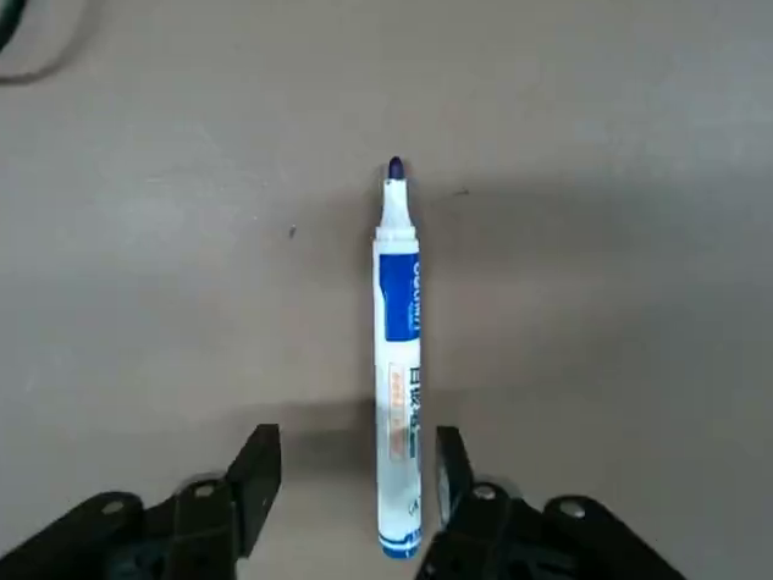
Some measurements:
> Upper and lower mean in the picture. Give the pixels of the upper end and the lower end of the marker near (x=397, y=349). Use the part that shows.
(x=394, y=158) and (x=401, y=558)
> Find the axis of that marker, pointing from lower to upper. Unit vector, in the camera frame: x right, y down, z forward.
x=-0.02, y=-0.99, z=-0.10
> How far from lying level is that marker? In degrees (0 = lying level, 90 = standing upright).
2°
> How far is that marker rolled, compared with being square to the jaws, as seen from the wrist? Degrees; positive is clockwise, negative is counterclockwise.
-1
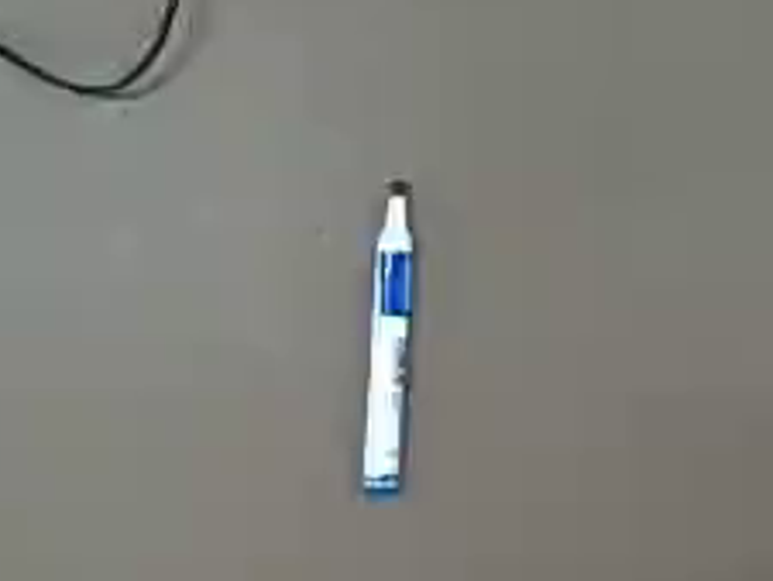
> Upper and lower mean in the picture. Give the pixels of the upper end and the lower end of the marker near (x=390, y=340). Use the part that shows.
(x=399, y=183) and (x=381, y=494)
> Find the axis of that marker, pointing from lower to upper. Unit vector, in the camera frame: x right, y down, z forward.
x=0.06, y=-1.00, z=-0.01
